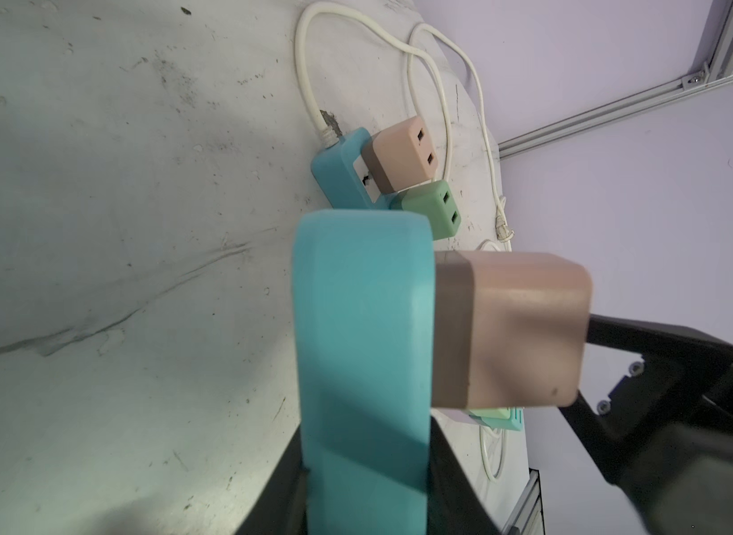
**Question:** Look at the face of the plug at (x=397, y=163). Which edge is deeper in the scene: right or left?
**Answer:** The left edge

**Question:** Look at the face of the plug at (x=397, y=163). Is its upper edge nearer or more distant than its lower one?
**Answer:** Nearer

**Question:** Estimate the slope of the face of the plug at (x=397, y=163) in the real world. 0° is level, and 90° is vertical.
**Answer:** 88 degrees

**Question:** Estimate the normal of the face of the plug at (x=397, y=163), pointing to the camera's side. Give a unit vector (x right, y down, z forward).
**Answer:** [-0.40, 0.69, -0.60]

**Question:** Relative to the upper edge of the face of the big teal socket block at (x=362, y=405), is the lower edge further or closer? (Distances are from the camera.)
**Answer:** Further

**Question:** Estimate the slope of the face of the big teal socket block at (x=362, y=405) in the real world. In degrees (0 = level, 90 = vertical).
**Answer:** 54 degrees

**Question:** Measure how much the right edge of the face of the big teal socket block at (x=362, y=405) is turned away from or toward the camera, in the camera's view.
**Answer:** Away from the camera by 1 degree

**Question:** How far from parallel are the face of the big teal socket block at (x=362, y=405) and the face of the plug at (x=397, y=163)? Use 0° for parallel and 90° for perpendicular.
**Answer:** 43 degrees

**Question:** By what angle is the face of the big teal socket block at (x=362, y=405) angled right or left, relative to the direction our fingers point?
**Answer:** Right by 1 degree

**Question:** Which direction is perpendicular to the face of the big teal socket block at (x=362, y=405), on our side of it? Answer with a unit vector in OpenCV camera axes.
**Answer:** [0.02, 0.22, -0.98]

